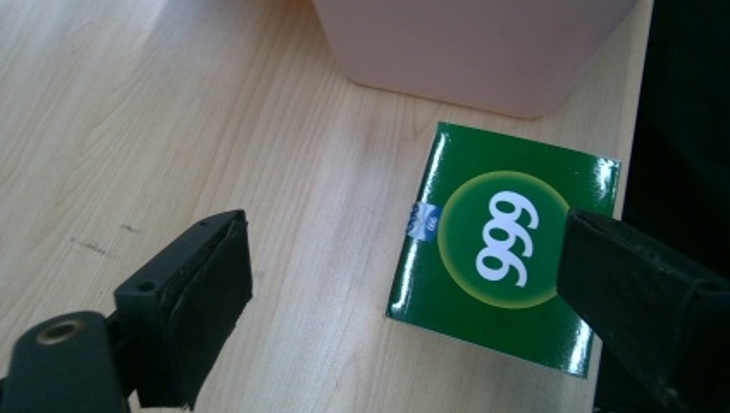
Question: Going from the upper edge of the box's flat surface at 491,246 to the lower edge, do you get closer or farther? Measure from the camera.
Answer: closer

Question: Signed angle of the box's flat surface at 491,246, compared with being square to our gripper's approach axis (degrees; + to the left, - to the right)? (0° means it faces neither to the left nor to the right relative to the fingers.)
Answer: 8

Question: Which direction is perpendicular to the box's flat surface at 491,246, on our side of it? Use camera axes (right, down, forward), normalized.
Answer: x=-0.11, y=-0.25, z=-0.96

